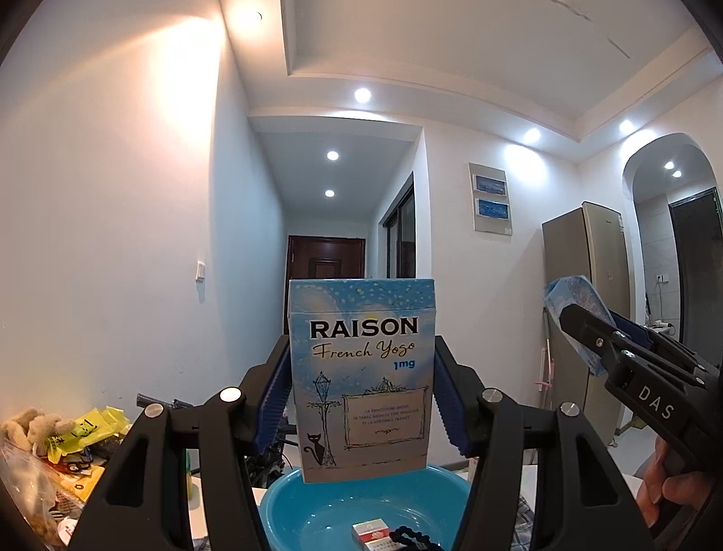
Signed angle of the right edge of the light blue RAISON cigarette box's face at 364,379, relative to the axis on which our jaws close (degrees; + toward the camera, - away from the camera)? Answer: -10
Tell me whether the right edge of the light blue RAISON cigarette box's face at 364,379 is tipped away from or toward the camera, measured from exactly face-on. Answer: Away.
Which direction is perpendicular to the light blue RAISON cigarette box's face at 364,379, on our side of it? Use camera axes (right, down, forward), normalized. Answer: x=0.19, y=-0.10, z=-0.98
